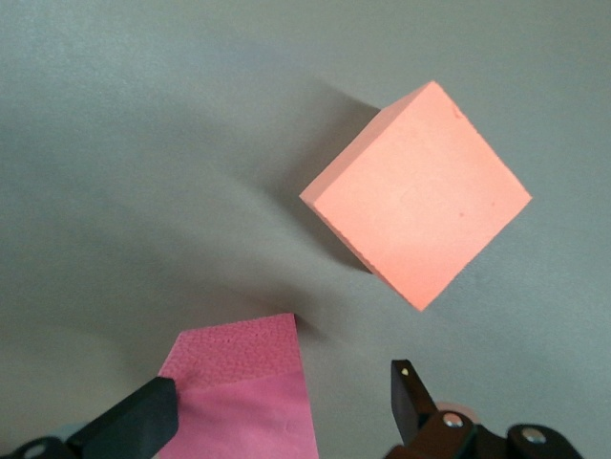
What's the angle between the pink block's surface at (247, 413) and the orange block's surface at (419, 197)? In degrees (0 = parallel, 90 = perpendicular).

4°.

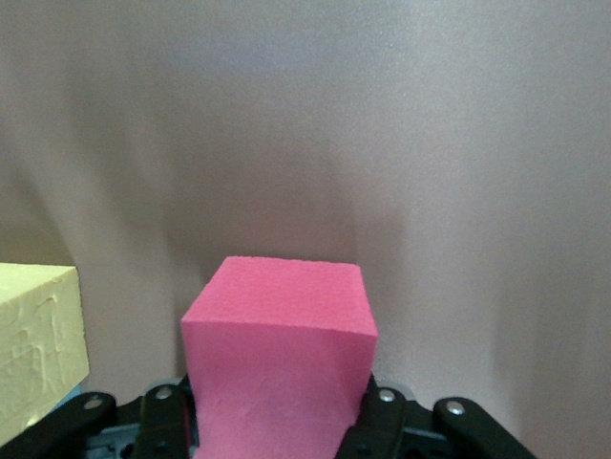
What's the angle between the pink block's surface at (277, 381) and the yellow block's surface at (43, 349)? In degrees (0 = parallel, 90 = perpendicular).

87°.

